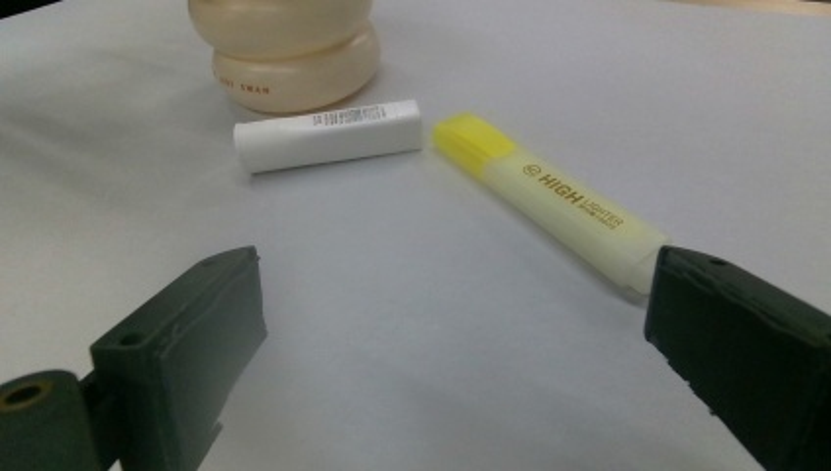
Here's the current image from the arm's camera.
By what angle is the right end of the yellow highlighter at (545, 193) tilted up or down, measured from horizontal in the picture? 35° down
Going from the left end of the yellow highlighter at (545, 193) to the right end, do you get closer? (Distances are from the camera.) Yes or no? yes
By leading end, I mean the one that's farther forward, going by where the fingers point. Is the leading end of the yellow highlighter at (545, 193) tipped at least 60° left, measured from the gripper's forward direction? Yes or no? no
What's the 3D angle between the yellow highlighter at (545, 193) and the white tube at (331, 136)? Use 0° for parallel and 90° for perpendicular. 68°
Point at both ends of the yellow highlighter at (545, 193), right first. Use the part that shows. (663, 275) and (439, 120)
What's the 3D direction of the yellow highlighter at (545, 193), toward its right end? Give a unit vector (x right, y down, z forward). x=0.55, y=0.57, z=-0.62
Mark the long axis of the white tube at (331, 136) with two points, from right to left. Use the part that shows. (421, 125) and (235, 149)
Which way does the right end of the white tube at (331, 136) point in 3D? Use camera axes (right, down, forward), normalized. x=0.98, y=-0.16, z=0.12
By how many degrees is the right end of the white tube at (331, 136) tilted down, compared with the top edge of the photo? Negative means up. -8
